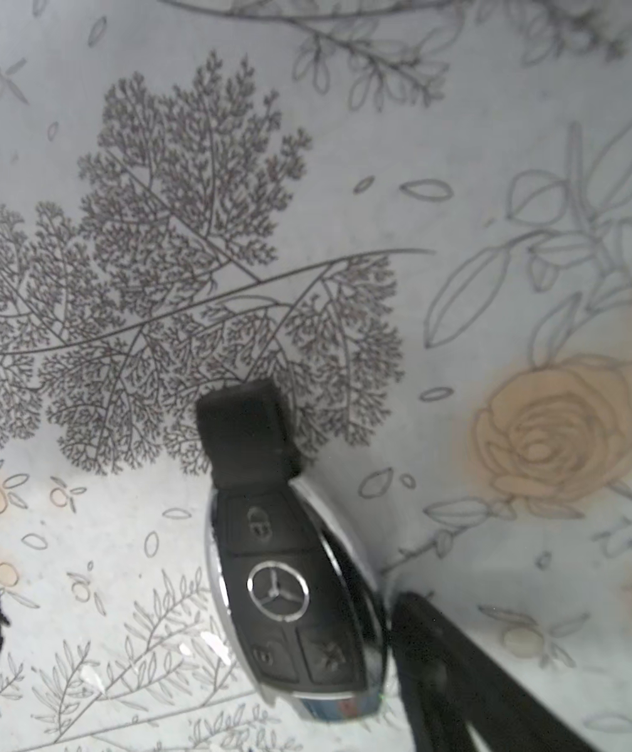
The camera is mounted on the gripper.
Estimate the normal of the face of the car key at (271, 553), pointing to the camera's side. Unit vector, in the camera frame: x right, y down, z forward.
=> (-0.06, 0.11, -0.99)
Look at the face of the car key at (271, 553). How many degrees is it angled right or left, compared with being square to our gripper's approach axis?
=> left by 20 deg
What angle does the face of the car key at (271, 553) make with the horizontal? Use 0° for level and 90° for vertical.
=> 7 deg
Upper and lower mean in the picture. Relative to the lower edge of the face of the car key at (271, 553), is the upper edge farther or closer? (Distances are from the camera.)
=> closer
